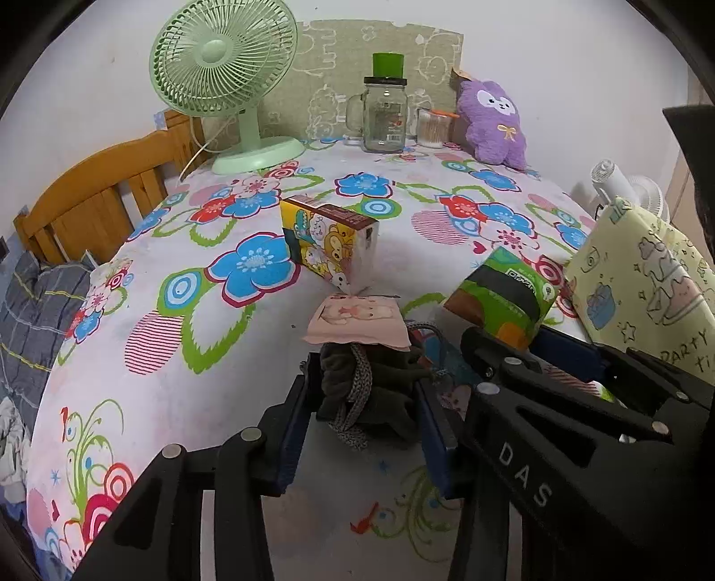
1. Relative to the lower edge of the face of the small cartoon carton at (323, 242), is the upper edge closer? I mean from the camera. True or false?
True.
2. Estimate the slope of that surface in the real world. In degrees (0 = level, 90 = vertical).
87 deg.
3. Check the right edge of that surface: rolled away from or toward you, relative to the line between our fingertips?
Toward.
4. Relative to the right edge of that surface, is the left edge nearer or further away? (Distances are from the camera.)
Further away.
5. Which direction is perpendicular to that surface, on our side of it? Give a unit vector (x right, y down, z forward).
x=-0.62, y=0.51, z=-0.59
